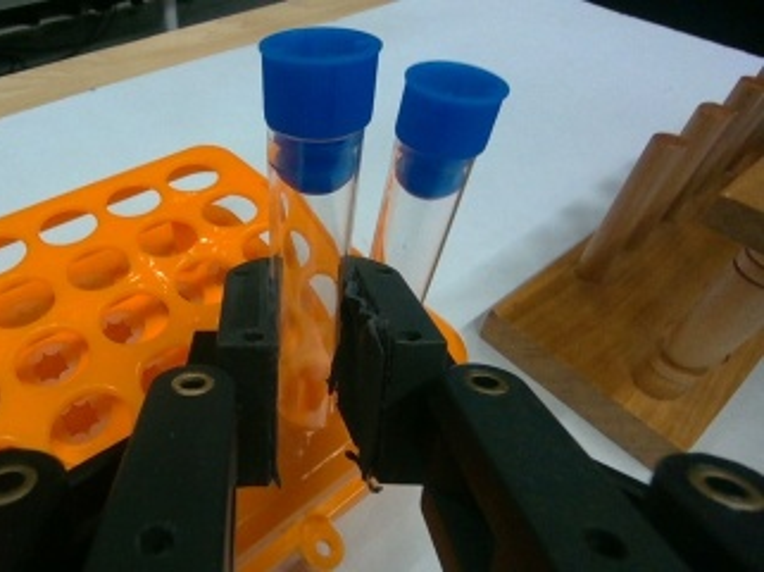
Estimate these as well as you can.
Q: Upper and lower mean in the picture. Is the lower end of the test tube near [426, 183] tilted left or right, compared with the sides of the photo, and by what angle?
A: 15 deg left
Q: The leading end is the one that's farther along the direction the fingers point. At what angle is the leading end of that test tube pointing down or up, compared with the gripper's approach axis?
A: 59 deg down
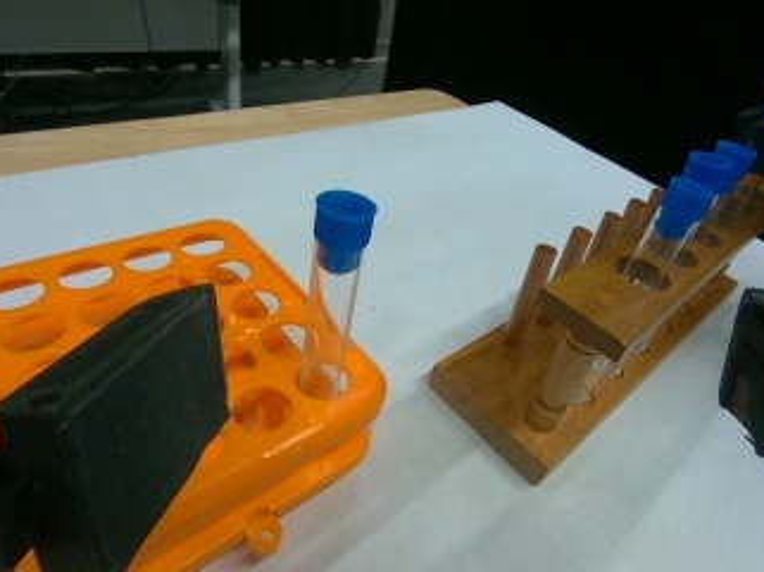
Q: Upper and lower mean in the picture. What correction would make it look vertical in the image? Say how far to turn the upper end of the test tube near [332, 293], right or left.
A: Turn it 10 deg left
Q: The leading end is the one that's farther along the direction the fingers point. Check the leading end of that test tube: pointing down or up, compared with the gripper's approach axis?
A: Down
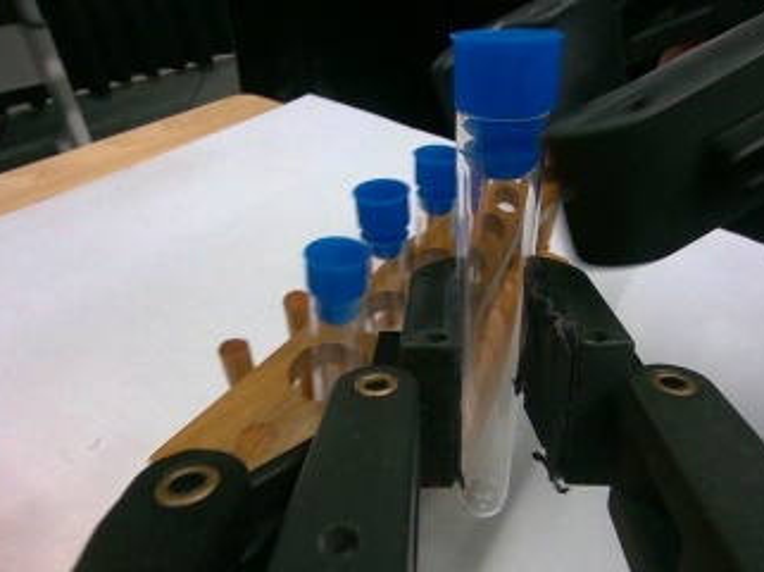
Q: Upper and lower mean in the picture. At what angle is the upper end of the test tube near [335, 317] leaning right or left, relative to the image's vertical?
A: 1 deg right
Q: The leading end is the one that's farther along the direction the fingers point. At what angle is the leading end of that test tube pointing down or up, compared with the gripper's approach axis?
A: 73 deg down
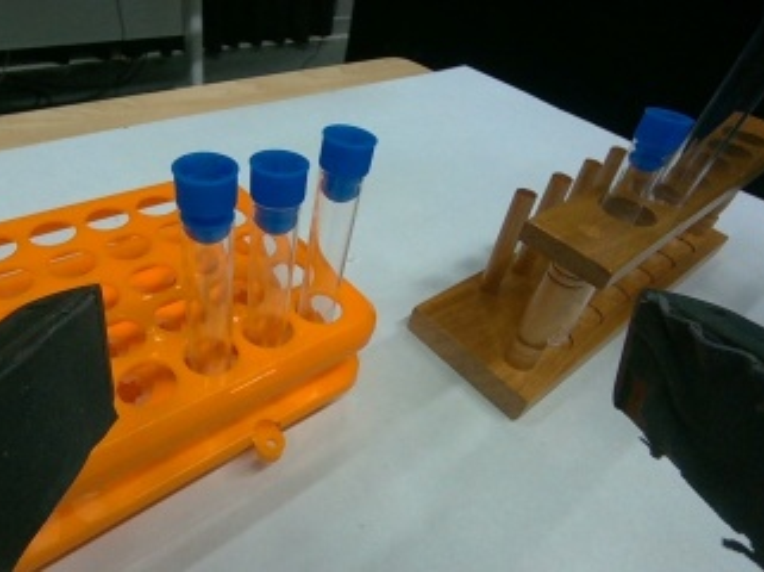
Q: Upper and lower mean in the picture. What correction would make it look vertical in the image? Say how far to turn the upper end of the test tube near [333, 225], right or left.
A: Turn it 12 deg left
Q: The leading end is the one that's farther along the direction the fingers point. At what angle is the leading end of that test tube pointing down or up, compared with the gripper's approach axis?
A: 67 deg down
